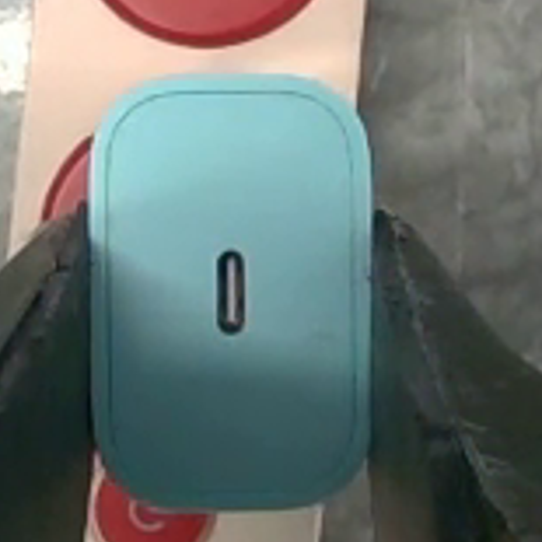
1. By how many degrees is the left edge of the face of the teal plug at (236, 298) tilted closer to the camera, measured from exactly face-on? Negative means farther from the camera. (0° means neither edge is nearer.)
0
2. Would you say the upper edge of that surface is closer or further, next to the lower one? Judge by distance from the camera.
closer
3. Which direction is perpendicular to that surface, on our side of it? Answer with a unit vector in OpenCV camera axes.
x=0.03, y=0.12, z=-0.99
